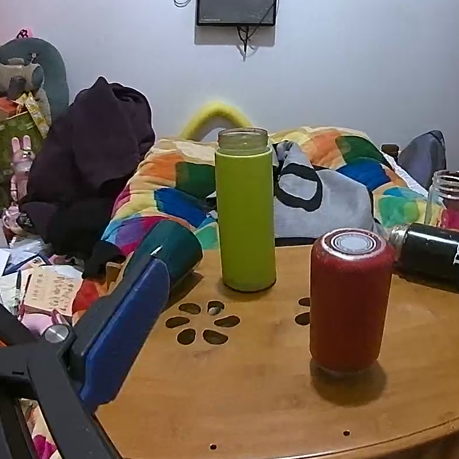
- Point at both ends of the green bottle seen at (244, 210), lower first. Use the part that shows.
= (249, 293) and (242, 126)
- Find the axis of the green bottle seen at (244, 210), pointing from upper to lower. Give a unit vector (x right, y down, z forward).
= [0.05, 0.91, 0.42]
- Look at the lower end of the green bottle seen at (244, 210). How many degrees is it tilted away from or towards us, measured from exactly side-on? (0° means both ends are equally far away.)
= 23° away
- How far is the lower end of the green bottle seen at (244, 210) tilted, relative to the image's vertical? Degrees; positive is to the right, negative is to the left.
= 2
